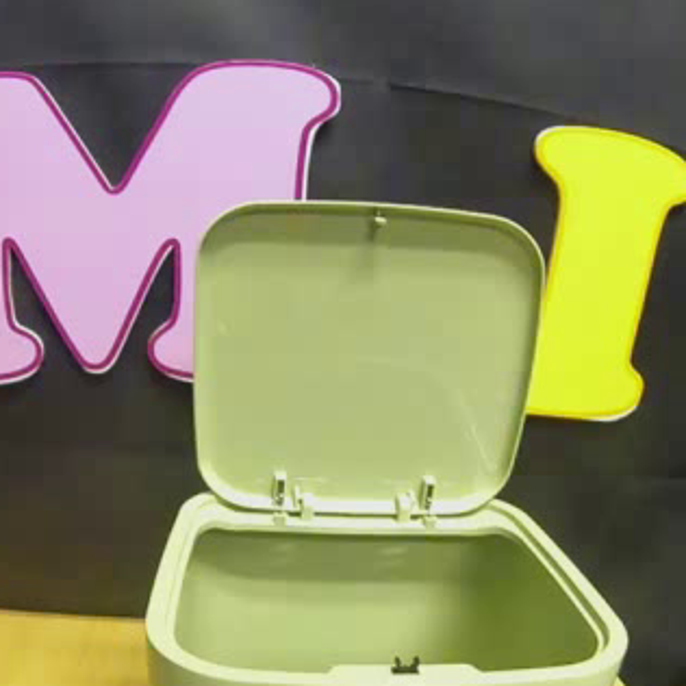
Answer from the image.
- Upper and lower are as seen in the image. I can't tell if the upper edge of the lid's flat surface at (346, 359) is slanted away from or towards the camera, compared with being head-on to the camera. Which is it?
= Towards.
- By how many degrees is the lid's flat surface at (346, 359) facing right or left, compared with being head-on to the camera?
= Right by 6 deg.
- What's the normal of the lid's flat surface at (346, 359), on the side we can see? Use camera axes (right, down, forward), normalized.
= x=0.10, y=0.23, z=-0.97
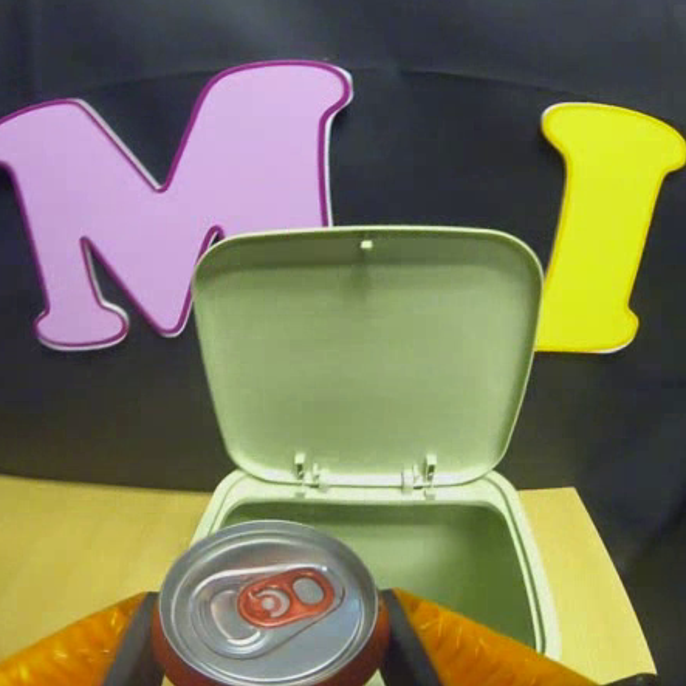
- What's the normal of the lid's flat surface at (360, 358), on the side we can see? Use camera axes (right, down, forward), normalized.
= x=-0.05, y=0.48, z=-0.88
